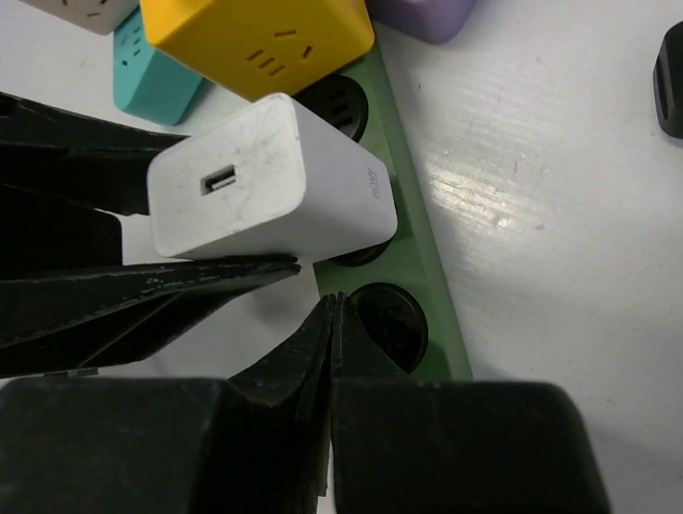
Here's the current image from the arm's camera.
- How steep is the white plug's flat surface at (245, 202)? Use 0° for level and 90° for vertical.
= 1°.
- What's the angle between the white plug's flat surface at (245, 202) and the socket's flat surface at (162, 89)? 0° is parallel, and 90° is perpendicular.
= 78°.
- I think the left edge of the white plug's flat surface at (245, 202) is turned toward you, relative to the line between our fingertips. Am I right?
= No.
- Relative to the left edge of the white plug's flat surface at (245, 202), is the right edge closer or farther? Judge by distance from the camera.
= Closer.
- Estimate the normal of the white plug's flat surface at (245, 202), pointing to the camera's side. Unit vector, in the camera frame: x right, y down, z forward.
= x=-0.45, y=-0.06, z=-0.89
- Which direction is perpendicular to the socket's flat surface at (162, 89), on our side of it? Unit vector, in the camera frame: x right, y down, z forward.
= x=0.44, y=0.75, z=-0.50
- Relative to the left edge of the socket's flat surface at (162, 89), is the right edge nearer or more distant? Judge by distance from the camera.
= More distant.
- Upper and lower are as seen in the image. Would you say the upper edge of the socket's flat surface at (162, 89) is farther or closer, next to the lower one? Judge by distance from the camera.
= Closer.
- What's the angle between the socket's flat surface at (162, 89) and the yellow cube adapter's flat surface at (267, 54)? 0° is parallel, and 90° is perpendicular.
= 24°.
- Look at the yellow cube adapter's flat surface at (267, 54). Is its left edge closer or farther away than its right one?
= Closer.
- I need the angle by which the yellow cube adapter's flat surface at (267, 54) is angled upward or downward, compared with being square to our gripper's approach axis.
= Down by 28°.
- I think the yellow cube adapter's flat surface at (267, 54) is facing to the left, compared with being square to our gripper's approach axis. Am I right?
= No.
